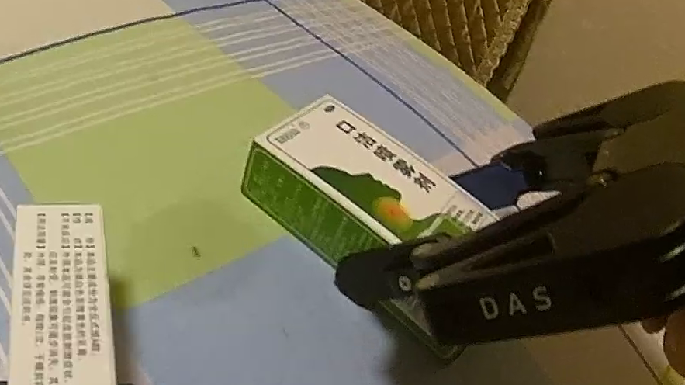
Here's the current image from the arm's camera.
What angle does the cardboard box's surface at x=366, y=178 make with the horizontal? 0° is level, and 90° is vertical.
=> 4 degrees
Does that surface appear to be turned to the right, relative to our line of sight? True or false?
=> True
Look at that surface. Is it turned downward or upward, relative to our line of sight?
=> Upward
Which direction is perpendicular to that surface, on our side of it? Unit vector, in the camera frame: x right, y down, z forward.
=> [0.29, -0.69, -0.67]
